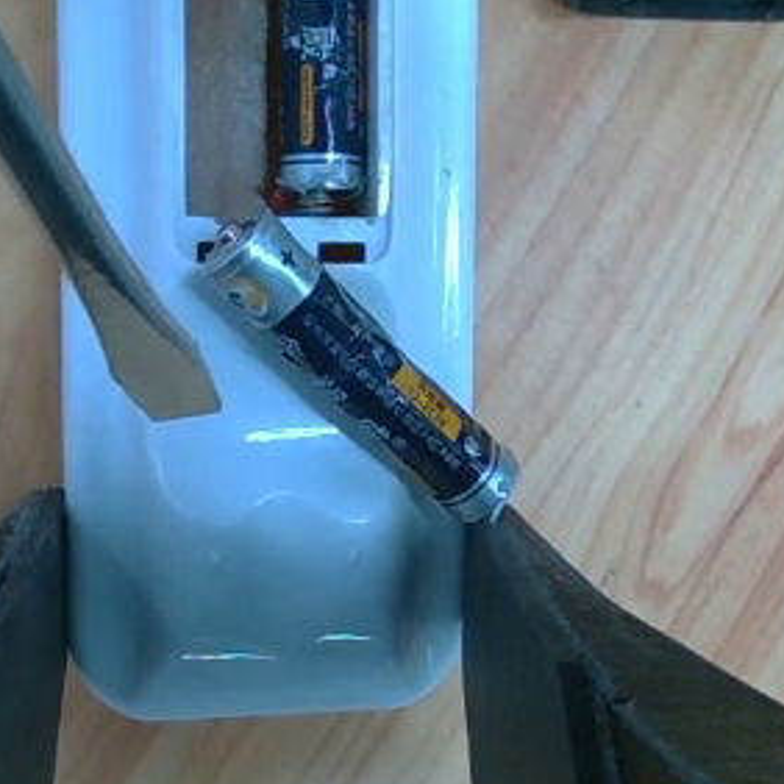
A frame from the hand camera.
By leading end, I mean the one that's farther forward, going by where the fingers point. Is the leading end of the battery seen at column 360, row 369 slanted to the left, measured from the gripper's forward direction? yes
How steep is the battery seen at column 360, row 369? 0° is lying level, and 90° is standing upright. 4°
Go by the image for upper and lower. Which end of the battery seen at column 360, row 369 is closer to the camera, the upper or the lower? upper
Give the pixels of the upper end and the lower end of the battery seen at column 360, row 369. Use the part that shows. column 221, row 229 and column 500, row 511
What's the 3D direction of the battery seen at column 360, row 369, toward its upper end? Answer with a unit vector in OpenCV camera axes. x=-0.67, y=-0.68, z=-0.30
